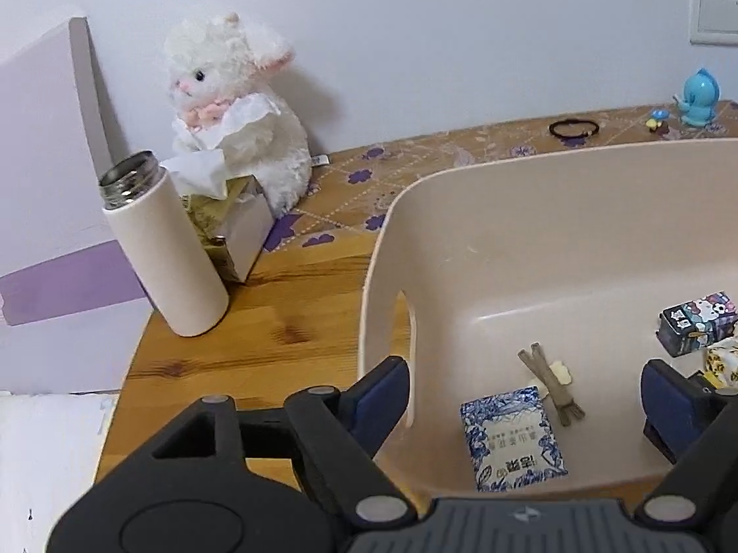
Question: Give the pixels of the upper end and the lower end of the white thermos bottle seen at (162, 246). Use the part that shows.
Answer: (123, 160) and (209, 328)

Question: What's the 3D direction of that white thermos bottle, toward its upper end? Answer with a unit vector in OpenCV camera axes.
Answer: (-0.25, -0.75, -0.62)

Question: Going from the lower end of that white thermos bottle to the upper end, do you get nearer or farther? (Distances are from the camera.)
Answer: Nearer

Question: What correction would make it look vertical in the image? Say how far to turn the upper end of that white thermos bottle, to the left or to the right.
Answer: Turn it 27 deg right

